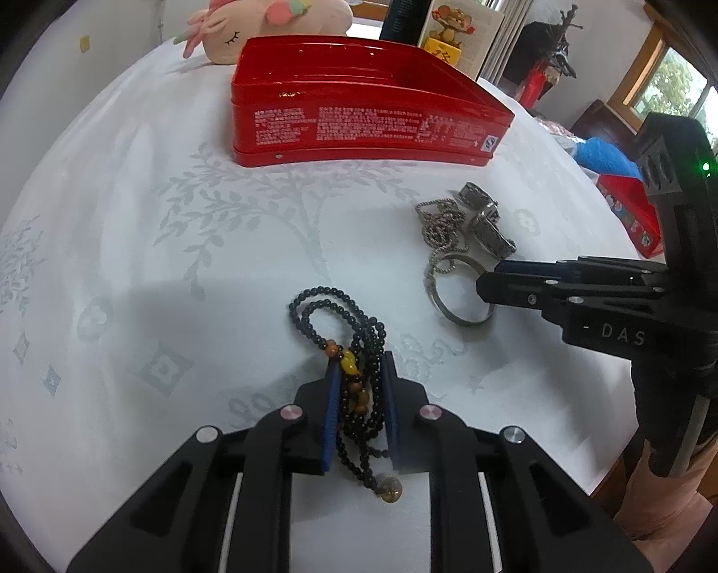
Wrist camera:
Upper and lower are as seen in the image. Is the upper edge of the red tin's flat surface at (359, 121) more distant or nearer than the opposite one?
Nearer.
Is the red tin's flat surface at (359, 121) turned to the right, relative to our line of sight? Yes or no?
Yes.
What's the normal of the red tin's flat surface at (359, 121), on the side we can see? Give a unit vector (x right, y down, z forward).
[0.28, 0.85, -0.44]
